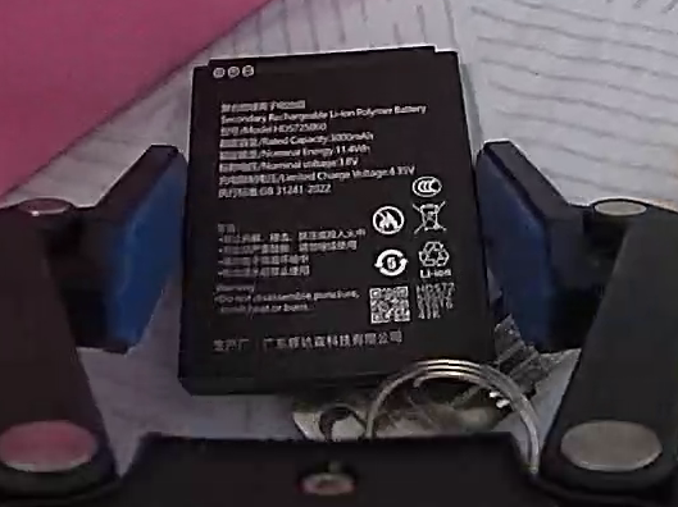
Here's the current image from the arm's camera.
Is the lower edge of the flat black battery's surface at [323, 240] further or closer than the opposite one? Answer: closer
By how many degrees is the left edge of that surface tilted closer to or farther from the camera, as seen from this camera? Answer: 6° farther
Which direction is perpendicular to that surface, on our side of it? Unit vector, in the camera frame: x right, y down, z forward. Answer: x=-0.08, y=-0.38, z=-0.92
